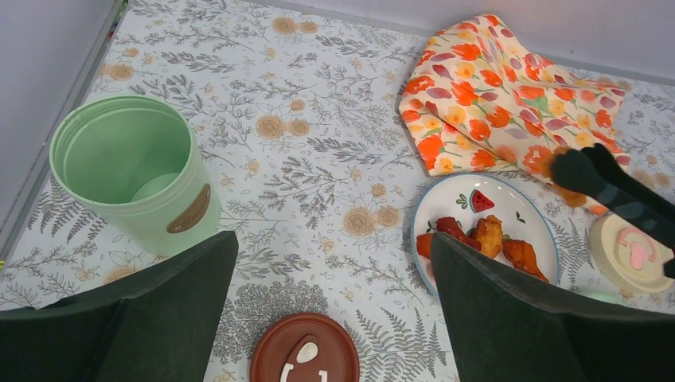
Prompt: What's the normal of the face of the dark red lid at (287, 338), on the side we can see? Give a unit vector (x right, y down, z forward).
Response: x=0.19, y=-0.42, z=-0.89

